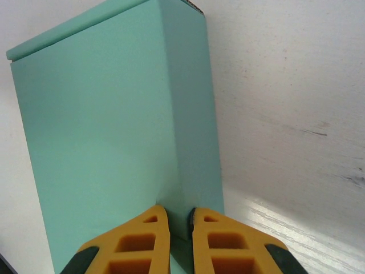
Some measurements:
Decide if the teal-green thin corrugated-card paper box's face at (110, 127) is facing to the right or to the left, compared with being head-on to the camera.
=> Left
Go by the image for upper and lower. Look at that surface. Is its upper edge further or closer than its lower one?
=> Closer
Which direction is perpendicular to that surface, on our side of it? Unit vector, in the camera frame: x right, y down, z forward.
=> [-0.47, 0.18, -0.86]
